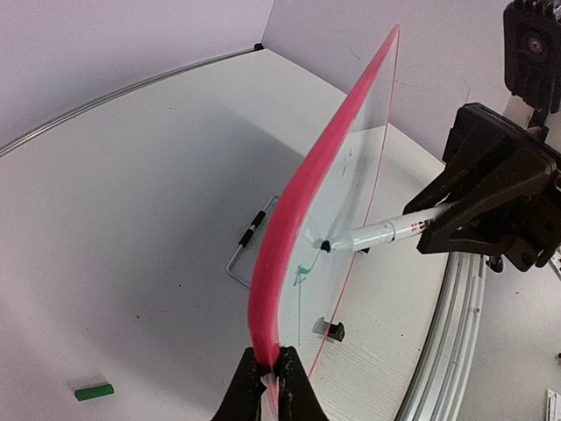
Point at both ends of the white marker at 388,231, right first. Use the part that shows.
454,208 and 321,251
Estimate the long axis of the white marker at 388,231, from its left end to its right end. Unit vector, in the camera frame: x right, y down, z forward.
(0.93, -0.20, 0.32)
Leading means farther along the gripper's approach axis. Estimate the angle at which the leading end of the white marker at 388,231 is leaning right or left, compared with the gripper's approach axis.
69° right
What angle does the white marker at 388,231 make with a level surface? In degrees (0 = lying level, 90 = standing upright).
9°
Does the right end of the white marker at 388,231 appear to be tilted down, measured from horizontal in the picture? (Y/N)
N
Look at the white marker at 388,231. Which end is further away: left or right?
the right end
